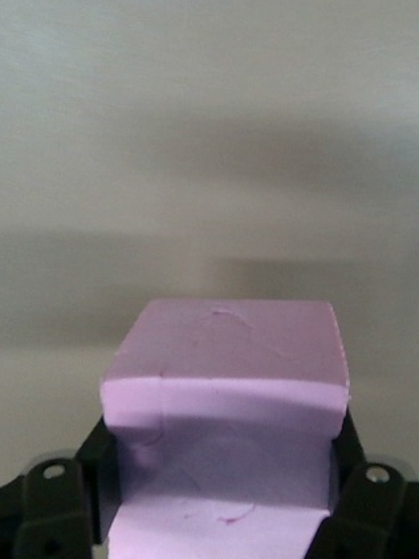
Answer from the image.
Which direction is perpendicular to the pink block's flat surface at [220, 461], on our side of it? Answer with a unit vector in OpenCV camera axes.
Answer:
(-0.11, 0.29, -0.95)
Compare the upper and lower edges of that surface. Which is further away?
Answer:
lower
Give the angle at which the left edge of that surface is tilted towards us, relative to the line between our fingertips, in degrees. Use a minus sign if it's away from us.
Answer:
-1
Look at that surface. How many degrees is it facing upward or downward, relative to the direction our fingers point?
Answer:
down by 8 deg
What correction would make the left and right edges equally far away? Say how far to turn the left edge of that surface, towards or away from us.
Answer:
turn it towards us by 5 deg
